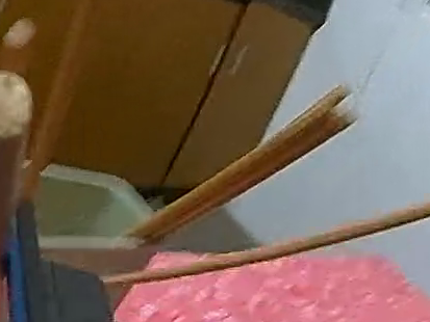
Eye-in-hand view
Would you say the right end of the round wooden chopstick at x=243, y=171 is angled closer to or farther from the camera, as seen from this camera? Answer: closer to the camera
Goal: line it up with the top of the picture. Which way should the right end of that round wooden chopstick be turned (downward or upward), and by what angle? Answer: turn it 35° downward
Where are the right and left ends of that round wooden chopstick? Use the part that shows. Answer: x=349, y=92 and x=133, y=244
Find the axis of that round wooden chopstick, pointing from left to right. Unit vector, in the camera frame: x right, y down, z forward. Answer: [0.79, -0.55, -0.28]
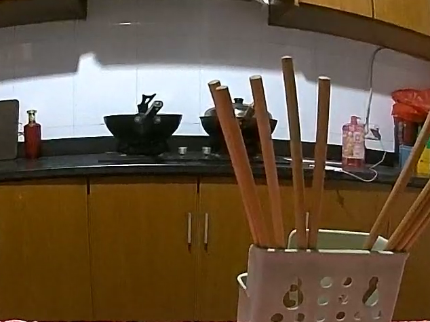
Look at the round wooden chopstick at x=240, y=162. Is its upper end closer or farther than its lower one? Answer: closer
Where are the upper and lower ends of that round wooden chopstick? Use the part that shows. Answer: x=216, y=80 and x=261, y=246
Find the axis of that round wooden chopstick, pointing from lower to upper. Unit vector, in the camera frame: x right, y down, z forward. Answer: [-0.26, -0.87, -0.43]
